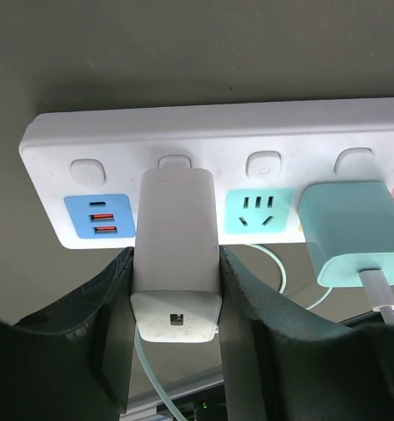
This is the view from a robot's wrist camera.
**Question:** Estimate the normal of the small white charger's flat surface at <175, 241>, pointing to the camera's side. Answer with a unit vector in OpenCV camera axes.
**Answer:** x=0.02, y=-0.60, z=-0.80

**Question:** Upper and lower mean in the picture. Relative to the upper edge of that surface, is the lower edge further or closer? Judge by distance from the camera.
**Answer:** closer

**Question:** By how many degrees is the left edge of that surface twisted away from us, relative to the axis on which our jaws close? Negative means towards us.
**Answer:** 0

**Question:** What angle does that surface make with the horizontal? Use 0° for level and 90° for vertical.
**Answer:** 82 degrees

